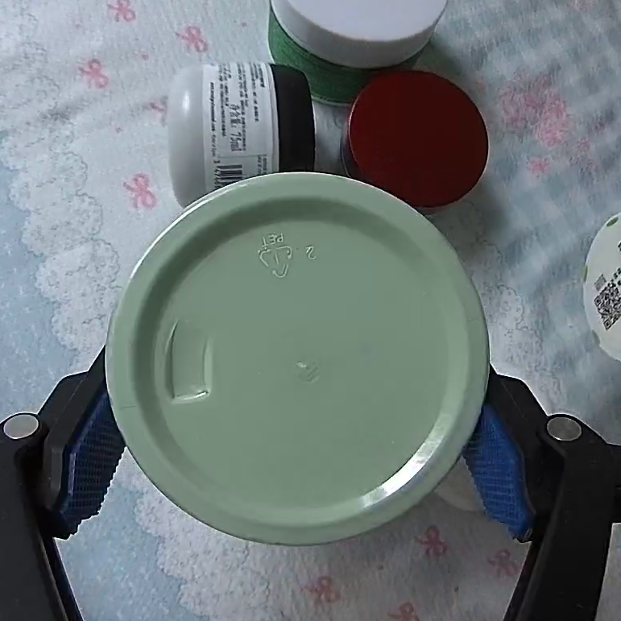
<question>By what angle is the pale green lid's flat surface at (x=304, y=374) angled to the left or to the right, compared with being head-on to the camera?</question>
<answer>to the right by 4°</answer>
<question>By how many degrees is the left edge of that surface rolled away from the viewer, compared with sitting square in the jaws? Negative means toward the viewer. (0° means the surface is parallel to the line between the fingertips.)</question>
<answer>-2</answer>
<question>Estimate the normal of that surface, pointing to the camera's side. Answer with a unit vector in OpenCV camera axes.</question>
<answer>[0.08, -0.03, -1.00]</answer>
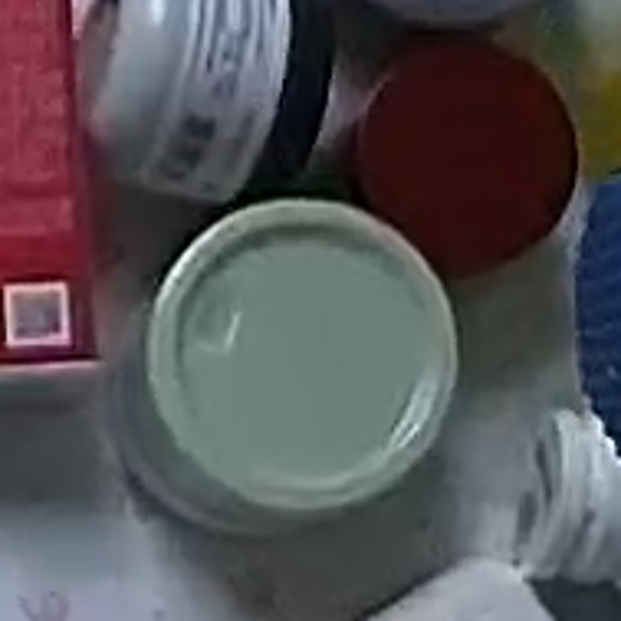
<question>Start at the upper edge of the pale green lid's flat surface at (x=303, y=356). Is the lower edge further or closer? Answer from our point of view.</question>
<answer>closer</answer>
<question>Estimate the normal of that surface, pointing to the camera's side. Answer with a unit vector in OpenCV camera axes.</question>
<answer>[0.27, -0.23, -0.93]</answer>
